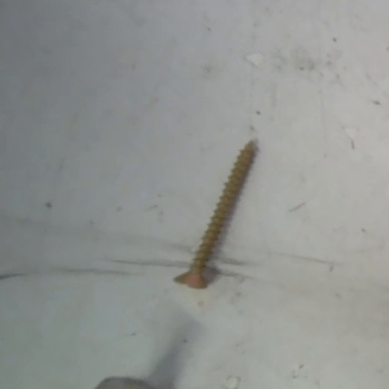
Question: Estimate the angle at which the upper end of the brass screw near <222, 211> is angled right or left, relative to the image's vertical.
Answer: right by 24°

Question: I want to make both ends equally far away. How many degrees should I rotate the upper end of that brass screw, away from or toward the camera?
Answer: turn it away from the camera by 2°

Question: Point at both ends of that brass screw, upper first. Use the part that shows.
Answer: <254, 140> and <189, 287>

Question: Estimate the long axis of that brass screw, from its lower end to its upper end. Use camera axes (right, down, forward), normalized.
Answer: [0.37, -0.93, -0.02]

